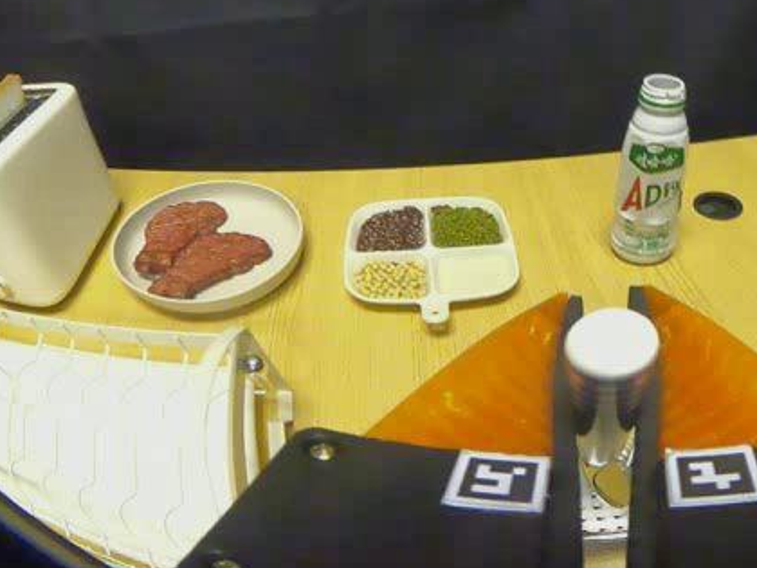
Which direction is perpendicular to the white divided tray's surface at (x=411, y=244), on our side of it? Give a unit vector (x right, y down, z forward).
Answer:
[-0.16, -0.69, -0.70]
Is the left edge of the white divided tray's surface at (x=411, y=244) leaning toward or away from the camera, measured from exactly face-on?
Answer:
Away.
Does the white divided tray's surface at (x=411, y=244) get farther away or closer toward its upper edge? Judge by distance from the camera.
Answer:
Farther away.
